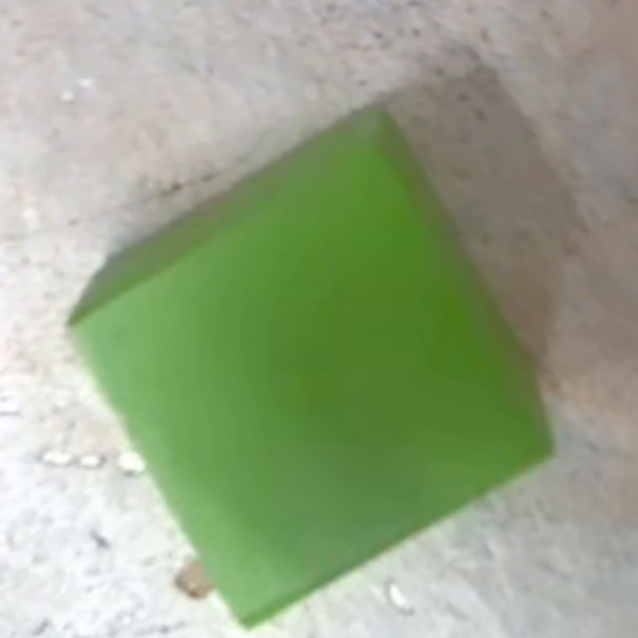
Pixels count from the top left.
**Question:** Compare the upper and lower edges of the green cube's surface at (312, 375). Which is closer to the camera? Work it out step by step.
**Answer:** Normal (right, down, forward): [-0.07, 0.28, -0.96]
Result: The upper edge

